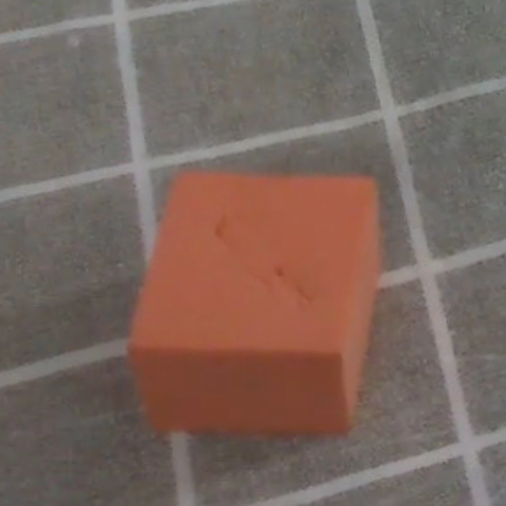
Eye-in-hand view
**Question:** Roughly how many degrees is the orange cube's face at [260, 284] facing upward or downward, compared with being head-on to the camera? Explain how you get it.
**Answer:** Normal (right, down, forward): (-0.08, -0.48, -0.88)
Result: up by 28 degrees

